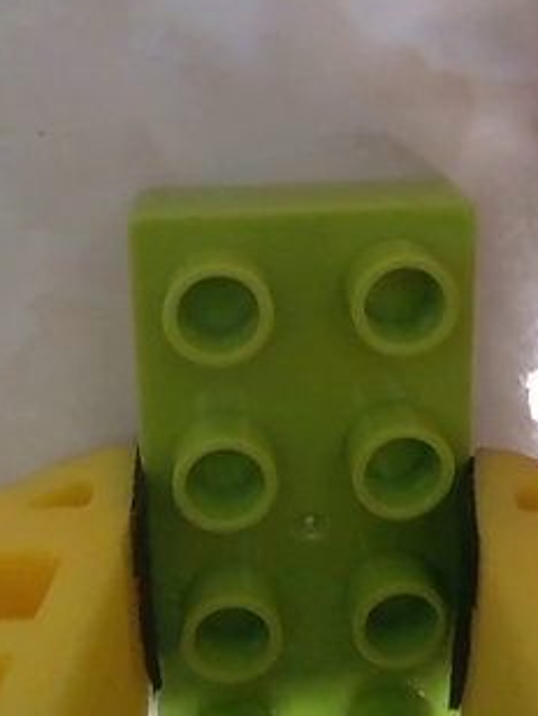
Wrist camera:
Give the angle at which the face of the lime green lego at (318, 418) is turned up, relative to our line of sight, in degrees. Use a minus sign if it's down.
-26
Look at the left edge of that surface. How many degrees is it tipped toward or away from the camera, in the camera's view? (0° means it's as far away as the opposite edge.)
toward by 6 degrees
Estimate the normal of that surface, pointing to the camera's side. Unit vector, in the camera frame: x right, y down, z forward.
[0.04, 0.38, -0.92]
